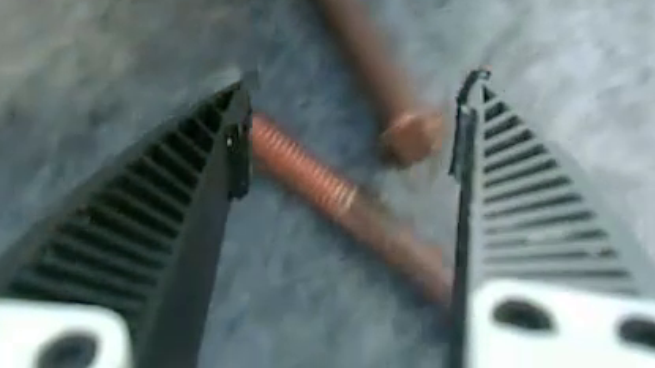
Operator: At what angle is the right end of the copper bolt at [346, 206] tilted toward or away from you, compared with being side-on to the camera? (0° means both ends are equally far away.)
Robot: 13 degrees away
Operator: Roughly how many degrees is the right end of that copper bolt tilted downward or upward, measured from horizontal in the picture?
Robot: 37 degrees down
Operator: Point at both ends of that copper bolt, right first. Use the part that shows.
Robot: [458, 291] and [243, 129]
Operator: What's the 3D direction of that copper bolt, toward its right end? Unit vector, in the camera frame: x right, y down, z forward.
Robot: [0.80, 0.57, 0.17]
